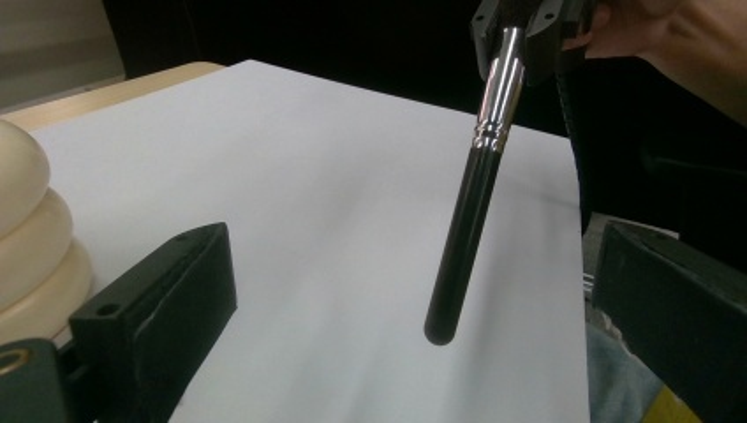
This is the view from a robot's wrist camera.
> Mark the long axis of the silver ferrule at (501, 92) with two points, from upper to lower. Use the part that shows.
(517, 28) and (486, 150)
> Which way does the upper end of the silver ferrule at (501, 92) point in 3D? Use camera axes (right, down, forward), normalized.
(0.26, -0.97, 0.04)
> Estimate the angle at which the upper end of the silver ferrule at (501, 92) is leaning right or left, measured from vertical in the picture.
right by 14 deg
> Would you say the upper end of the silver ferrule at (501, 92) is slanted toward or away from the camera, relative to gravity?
away
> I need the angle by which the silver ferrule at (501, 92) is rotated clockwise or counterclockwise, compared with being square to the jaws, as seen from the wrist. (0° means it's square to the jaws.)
clockwise by 16 deg
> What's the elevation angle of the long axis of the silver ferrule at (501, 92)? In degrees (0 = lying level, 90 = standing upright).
51 deg
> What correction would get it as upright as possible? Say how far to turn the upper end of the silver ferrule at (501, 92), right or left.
turn it right by 4 deg
